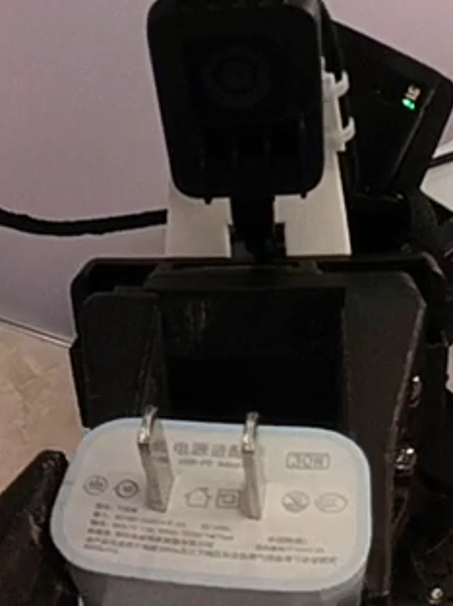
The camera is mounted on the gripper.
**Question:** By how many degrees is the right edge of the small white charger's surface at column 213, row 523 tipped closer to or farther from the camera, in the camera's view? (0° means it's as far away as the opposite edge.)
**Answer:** 6 deg closer.

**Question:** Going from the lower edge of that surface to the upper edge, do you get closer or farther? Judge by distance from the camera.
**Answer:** Farther.

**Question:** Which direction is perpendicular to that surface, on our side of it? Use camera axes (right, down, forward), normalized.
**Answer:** x=-0.07, y=-0.71, z=-0.70

